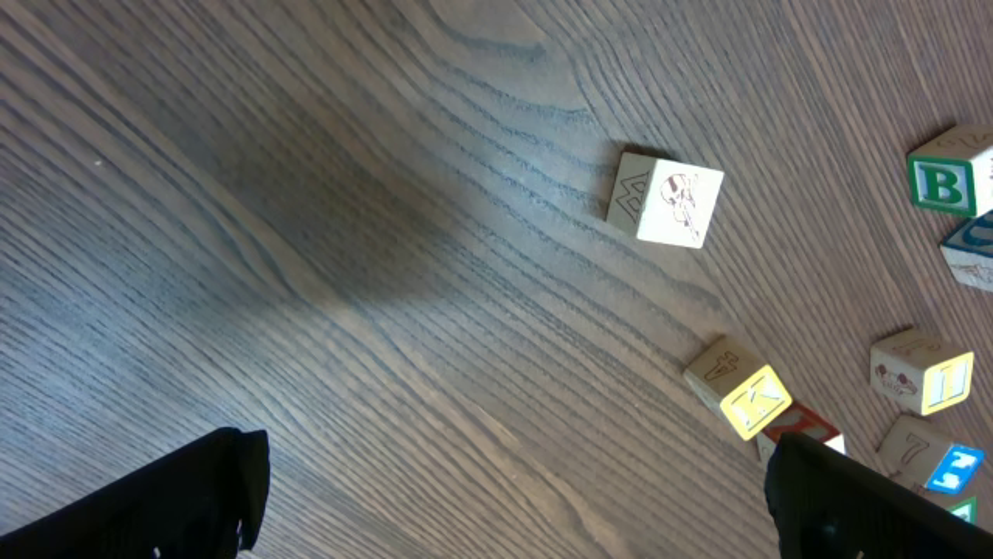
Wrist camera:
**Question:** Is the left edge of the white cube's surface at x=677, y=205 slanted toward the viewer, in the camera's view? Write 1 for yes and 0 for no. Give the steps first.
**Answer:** Normal (right, down, forward): x=0.21, y=0.22, z=-0.95
Result: 1

